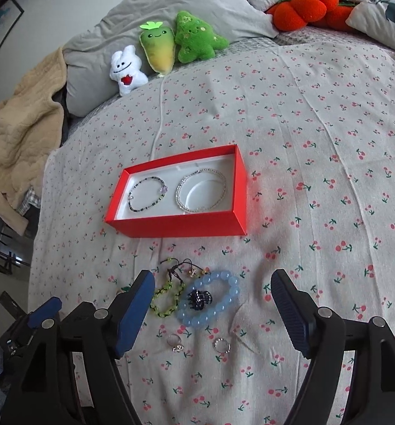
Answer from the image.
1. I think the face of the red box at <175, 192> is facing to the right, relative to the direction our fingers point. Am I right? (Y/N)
N
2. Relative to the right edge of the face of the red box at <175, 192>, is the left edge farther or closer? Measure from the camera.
farther
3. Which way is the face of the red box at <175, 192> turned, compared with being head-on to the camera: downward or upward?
up
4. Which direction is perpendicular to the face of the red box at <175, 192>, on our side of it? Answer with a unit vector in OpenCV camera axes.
[-0.38, -0.39, -0.84]
